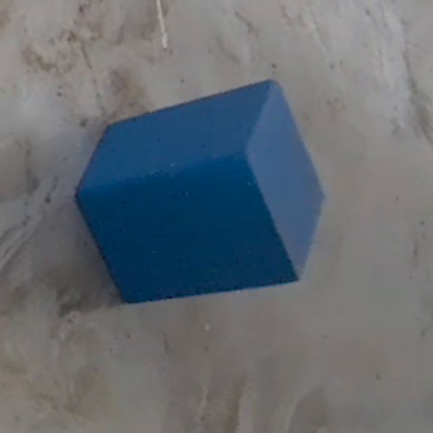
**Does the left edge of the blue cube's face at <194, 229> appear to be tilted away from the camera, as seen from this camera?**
Yes

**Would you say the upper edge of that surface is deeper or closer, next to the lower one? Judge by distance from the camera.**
Closer

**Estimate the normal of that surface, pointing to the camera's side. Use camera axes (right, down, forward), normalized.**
x=-0.17, y=0.52, z=-0.83

